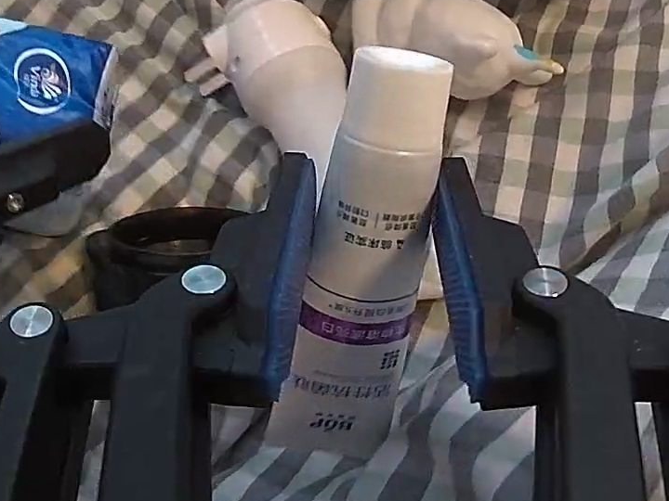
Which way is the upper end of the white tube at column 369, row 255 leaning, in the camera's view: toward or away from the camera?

toward

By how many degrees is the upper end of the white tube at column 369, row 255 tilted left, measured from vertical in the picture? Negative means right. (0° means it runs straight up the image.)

-11

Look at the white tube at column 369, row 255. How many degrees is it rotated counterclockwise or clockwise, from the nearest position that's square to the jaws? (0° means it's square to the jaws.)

9 degrees clockwise

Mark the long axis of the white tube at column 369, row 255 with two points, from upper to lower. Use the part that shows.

column 405, row 50 and column 329, row 456

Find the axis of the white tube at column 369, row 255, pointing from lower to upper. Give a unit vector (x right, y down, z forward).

x=0.14, y=-0.87, z=-0.48

